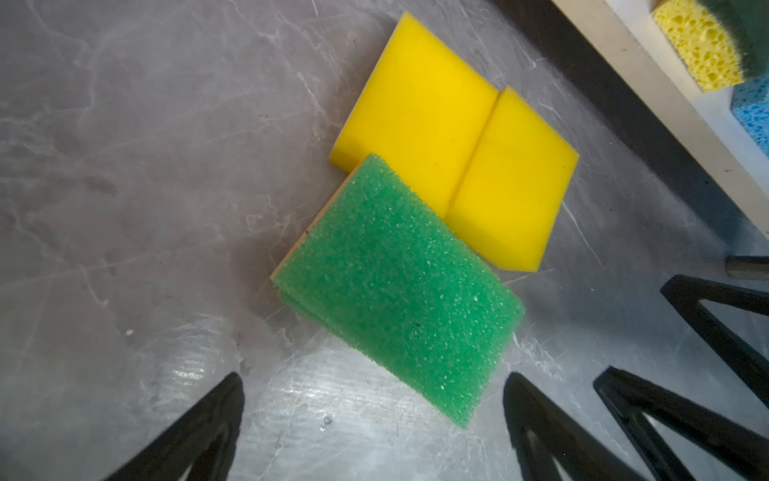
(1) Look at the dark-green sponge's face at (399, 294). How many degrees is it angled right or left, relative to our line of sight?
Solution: right by 24 degrees
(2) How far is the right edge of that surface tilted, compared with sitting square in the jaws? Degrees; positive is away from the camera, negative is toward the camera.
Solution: 18
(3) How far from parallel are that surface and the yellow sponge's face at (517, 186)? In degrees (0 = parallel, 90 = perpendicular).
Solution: 2 degrees
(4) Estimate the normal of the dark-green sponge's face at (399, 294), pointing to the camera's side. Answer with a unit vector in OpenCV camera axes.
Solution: [0.35, -0.01, -0.94]
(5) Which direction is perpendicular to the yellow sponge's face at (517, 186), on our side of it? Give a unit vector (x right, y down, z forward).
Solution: [0.32, -0.02, -0.95]
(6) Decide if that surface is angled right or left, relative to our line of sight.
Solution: right
